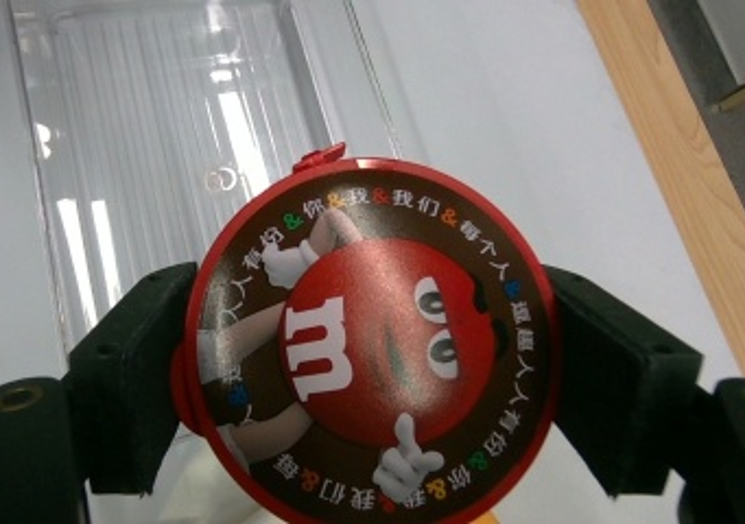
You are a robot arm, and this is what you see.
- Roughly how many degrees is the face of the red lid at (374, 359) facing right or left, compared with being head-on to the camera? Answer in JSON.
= {"direction": "right", "degrees": 9}
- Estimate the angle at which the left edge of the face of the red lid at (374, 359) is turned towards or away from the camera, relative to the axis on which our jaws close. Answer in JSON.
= {"direction": "towards", "degrees": 2}
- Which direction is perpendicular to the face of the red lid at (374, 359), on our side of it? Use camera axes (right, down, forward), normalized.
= (0.15, -0.10, -0.98)
